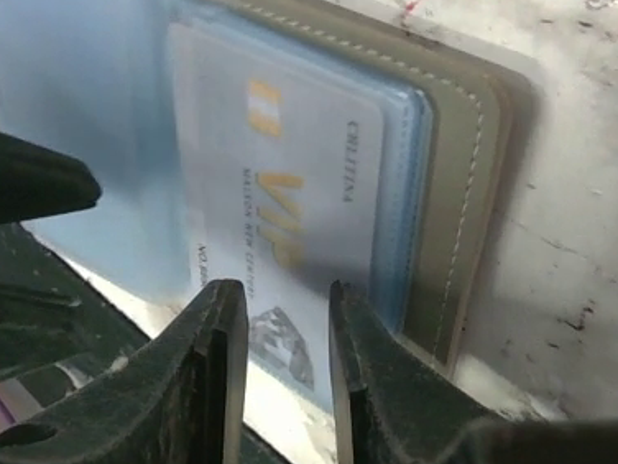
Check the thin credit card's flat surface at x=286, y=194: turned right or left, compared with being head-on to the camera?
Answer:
Left
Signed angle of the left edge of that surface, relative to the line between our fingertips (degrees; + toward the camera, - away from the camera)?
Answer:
-40
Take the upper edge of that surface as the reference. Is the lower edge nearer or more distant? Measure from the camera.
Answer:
More distant
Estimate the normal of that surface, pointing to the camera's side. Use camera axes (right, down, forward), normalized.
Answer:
[-0.65, 0.42, -0.63]
